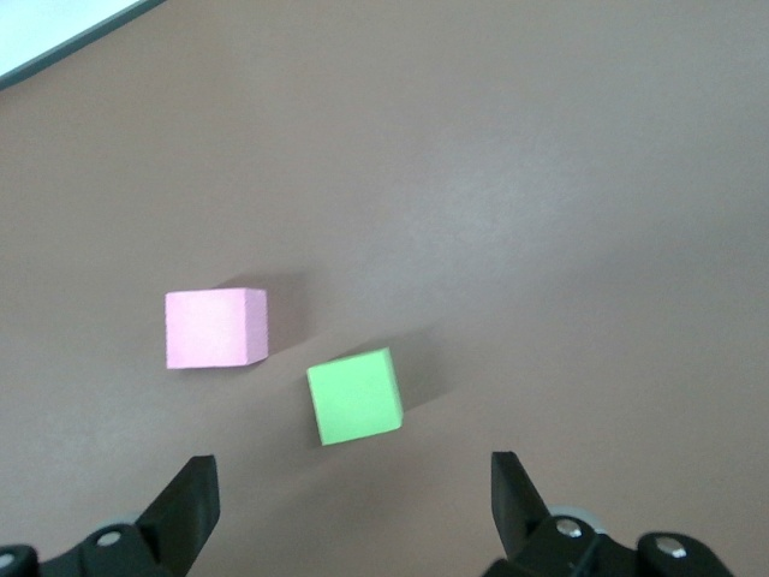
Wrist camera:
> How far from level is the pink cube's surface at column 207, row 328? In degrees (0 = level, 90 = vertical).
1°
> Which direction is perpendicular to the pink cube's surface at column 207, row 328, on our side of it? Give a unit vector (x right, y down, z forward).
x=-0.04, y=-0.04, z=-1.00
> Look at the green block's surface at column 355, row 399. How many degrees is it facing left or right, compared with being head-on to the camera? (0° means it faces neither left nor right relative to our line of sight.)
9° left
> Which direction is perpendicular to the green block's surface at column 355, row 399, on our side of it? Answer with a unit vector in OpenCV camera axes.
x=-0.09, y=-0.05, z=-0.99
